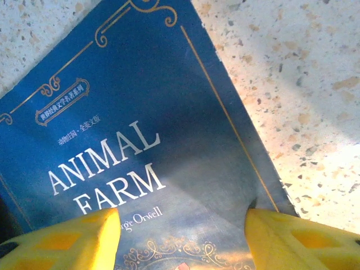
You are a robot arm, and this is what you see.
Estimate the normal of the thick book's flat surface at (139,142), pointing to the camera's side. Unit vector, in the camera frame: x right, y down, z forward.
[-0.26, 0.20, -0.95]

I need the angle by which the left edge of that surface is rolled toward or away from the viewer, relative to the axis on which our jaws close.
14° away from the viewer.

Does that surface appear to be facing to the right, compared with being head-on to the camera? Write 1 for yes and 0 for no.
0

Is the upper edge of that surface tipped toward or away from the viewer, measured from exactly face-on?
Toward the viewer.

